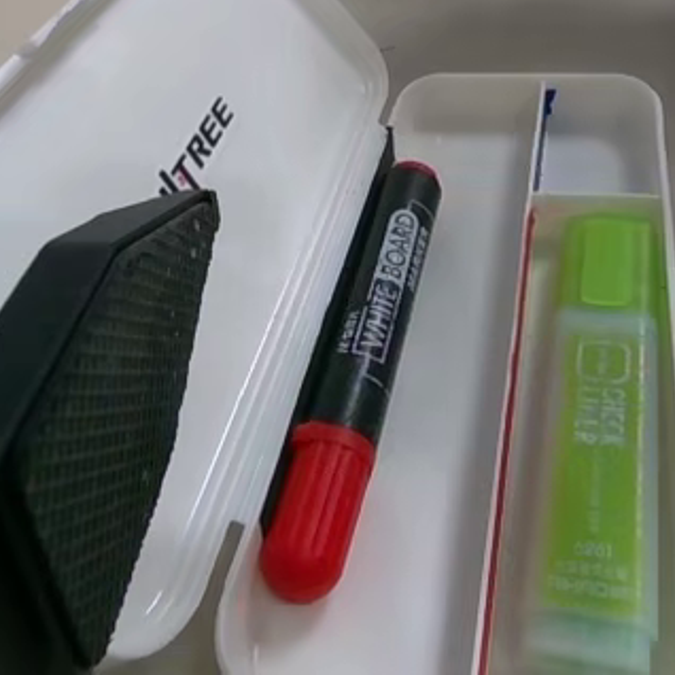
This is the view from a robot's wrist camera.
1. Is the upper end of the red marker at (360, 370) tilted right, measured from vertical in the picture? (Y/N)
Y
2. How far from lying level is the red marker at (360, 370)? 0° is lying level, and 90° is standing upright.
1 deg
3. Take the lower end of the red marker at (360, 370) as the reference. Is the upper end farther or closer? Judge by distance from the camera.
farther
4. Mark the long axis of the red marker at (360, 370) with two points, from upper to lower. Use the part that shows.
(423, 165) and (288, 600)
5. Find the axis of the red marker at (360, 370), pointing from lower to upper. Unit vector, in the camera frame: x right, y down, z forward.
[0.26, -0.78, 0.57]
